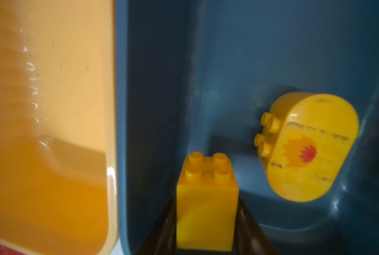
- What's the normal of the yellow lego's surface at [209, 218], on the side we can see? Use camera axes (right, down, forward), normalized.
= (-0.16, 0.20, -0.97)
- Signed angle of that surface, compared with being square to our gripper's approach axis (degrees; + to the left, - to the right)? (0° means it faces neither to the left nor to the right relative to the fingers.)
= 4
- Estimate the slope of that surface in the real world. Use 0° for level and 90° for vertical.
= 7°
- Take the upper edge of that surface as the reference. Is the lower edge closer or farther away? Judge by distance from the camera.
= farther away
